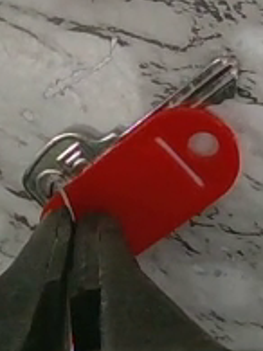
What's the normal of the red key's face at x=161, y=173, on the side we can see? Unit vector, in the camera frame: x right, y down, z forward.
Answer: x=-0.13, y=0.28, z=-0.95
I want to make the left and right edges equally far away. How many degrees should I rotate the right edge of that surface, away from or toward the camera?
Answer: turn it away from the camera by 5 degrees
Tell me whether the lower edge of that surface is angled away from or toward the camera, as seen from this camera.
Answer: away
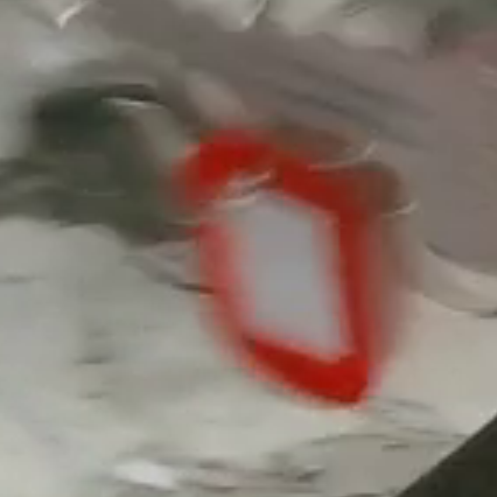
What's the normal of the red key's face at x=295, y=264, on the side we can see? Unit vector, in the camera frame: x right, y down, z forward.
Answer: x=-0.26, y=0.63, z=-0.73
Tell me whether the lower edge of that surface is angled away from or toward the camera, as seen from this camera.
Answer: away
